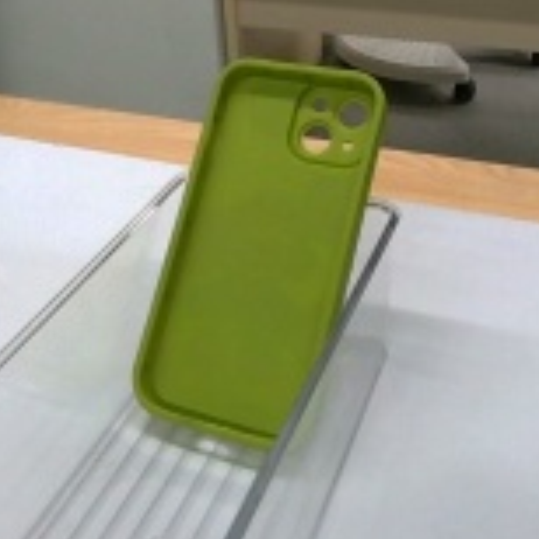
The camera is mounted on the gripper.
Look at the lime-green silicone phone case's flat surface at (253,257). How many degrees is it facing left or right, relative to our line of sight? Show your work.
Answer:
Normal (right, down, forward): (-0.26, -0.17, -0.95)
Result: Left by 16°.
